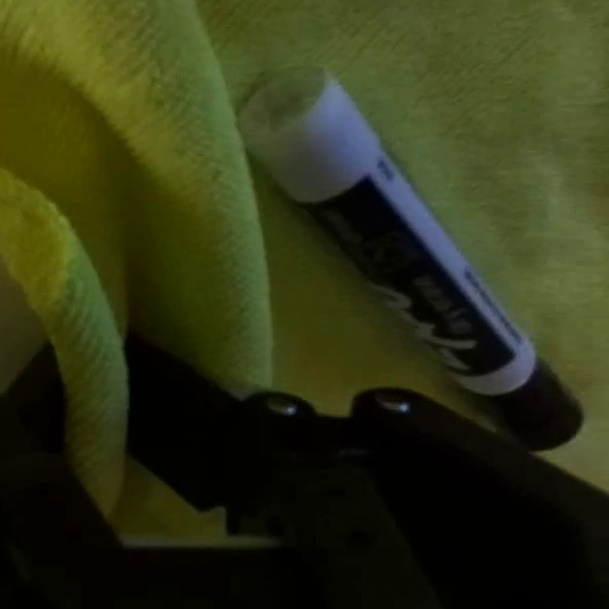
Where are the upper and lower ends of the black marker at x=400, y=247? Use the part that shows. x=265, y=77 and x=558, y=446
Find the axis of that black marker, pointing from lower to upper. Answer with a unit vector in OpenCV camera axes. [-0.47, -0.57, -0.67]
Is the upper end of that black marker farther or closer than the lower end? closer
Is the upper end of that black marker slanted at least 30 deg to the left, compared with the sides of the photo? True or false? true
